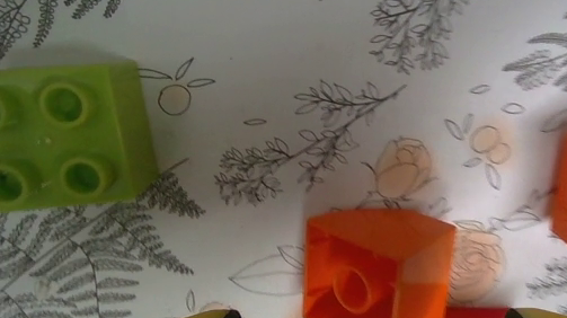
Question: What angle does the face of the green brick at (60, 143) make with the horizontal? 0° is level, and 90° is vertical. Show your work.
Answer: Normal (right, down, forward): [0.00, 0.24, -0.97]
Up: [-0.05, 0.25, -0.97]
Result: 3 deg

